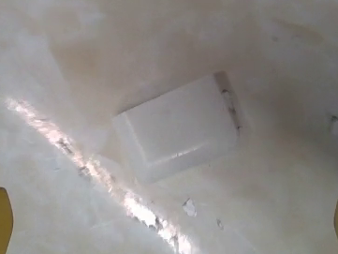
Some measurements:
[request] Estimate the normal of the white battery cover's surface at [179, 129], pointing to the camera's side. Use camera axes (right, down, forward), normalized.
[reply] [-0.19, 0.11, -0.98]
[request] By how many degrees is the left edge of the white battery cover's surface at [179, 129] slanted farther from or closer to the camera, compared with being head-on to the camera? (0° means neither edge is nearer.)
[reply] farther by 9 degrees
